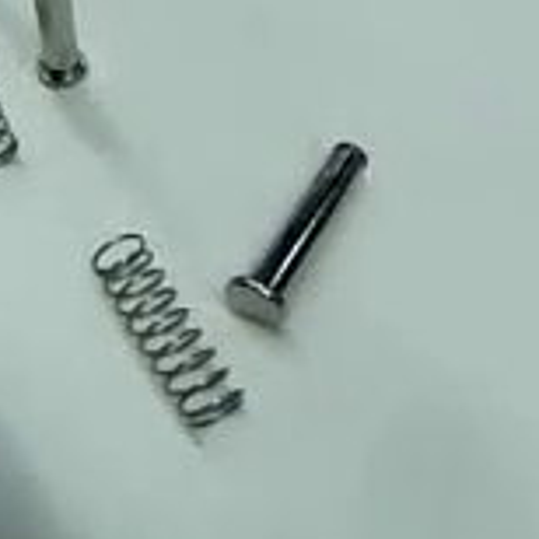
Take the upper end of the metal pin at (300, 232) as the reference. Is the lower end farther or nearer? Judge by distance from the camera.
Nearer.
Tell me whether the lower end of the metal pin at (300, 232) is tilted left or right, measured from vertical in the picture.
Left.
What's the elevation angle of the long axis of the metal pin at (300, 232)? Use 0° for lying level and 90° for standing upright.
1°.
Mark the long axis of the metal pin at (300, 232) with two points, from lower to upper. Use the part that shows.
(245, 318) and (354, 144)
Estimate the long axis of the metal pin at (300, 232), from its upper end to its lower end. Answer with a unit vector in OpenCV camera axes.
(-0.47, 0.76, -0.45)
